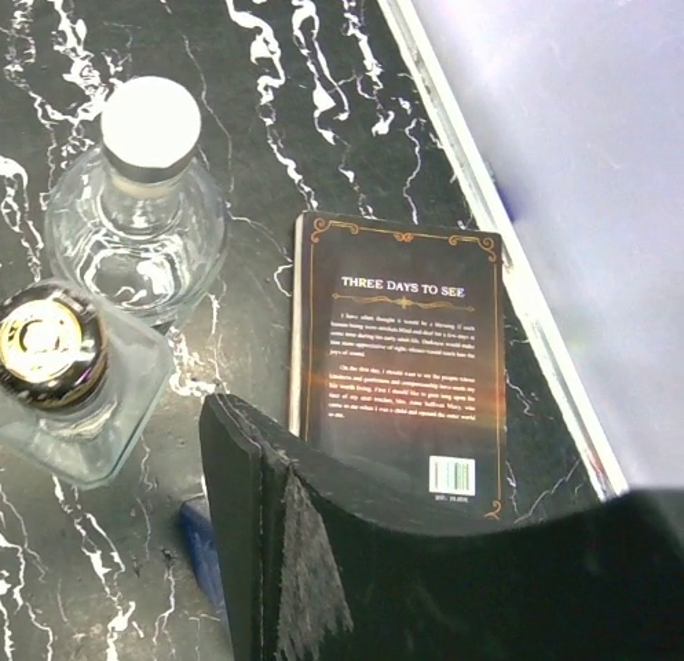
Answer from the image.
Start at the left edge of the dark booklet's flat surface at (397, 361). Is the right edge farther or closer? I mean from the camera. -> farther
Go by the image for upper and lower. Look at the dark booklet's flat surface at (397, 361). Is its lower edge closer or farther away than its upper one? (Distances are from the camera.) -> closer
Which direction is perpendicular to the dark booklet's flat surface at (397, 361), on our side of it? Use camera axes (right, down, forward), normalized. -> (0.40, -0.17, -0.90)
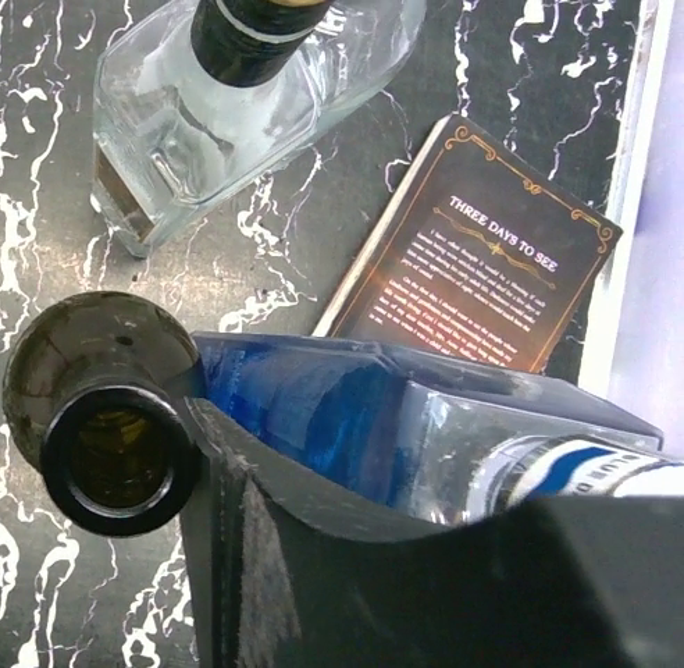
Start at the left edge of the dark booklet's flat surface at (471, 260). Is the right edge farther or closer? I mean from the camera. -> farther
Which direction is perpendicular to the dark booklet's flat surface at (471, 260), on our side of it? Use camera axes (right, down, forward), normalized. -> (0.43, 0.04, -0.90)
